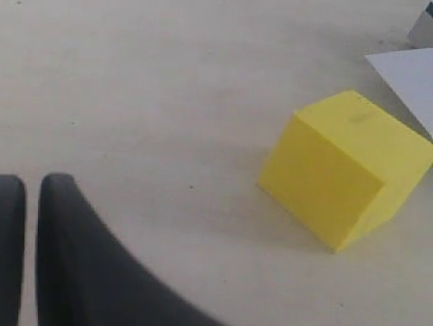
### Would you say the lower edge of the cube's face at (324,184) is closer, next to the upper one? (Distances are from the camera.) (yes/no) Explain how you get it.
Normal (right, down, forward): [-0.66, 0.31, -0.68]
Result: no

